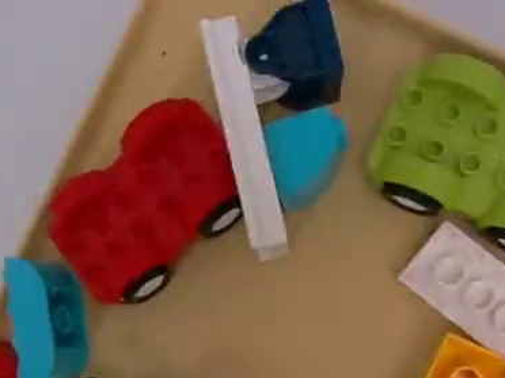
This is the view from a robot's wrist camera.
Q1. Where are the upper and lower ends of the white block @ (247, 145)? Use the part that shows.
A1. (216, 16) and (273, 258)

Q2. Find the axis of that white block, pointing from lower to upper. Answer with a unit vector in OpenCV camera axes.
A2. [-0.23, -0.94, 0.27]

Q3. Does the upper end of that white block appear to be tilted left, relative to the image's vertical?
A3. Yes

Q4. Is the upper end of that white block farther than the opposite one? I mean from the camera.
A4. Yes

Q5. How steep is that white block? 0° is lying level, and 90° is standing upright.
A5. 0 degrees

